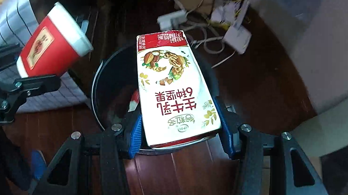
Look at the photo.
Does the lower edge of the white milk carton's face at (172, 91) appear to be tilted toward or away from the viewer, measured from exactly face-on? Toward.
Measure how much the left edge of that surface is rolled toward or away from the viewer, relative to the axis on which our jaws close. 0 degrees.
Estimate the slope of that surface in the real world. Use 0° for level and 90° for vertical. 8 degrees.
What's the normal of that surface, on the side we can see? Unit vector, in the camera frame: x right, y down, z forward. [-0.03, -0.46, -0.89]
